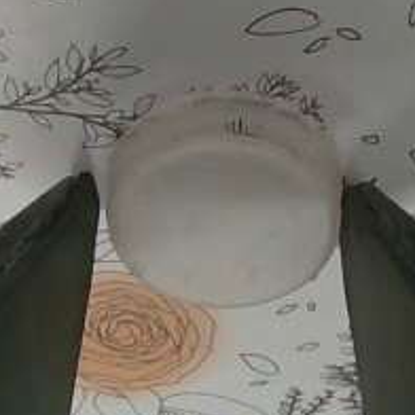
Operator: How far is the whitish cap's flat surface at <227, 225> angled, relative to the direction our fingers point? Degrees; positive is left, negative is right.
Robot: 1
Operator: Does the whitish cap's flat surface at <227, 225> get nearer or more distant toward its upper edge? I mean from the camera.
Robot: Nearer
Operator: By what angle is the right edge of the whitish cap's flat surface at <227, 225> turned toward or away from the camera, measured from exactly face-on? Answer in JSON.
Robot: {"direction": "toward", "degrees": 1}
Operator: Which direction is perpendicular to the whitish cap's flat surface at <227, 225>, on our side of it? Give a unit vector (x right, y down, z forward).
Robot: x=-0.03, y=0.61, z=-0.79
